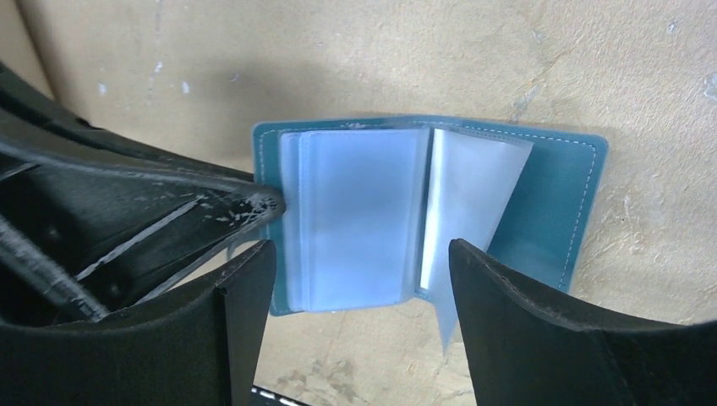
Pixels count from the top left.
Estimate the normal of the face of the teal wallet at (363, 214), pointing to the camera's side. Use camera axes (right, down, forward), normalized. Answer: (0.20, 0.38, -0.90)
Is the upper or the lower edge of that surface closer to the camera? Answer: upper
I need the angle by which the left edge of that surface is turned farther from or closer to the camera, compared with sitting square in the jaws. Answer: 12° closer
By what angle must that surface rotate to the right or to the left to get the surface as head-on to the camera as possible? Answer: turn it 13° left
